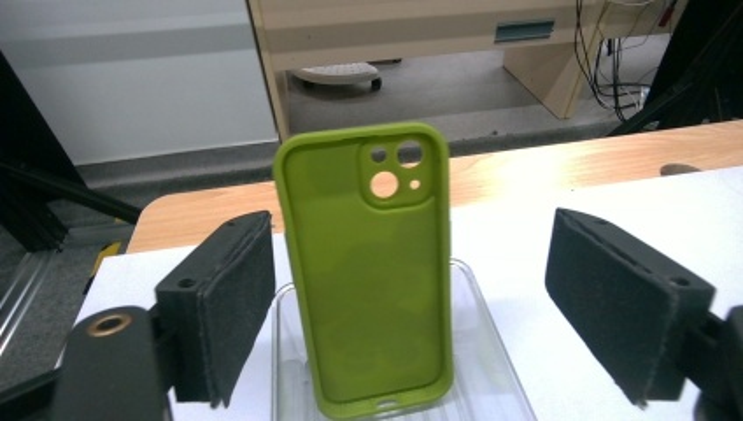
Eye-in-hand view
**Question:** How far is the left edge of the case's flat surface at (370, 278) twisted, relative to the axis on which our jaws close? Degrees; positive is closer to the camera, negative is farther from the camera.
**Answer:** 8

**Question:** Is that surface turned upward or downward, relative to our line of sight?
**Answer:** down

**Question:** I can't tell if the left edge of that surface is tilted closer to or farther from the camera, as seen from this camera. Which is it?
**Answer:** closer

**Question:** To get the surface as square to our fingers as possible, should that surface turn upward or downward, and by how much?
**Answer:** turn it 1° up

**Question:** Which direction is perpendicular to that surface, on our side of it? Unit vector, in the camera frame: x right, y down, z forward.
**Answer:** (0.14, 0.32, -0.94)

